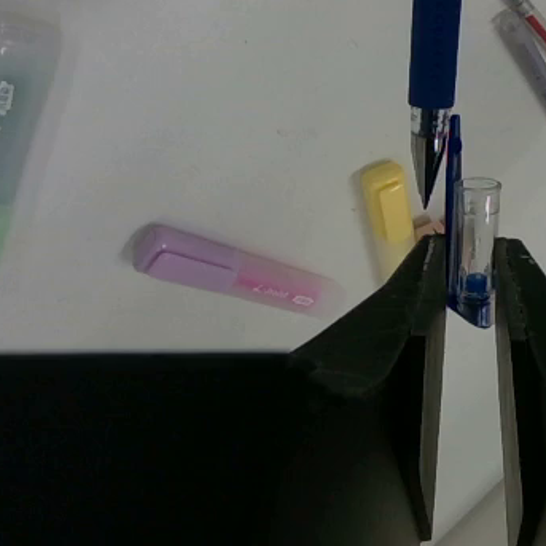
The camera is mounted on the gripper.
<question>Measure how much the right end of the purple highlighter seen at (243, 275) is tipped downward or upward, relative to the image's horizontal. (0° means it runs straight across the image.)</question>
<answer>down by 16 degrees</answer>
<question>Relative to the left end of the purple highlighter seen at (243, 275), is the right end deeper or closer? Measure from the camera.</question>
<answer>deeper</answer>
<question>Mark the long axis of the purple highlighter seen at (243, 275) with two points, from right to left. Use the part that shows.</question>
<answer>(341, 303) and (136, 245)</answer>
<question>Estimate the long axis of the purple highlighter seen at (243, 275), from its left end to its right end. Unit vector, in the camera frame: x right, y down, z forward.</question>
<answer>[0.77, 0.25, 0.59]</answer>
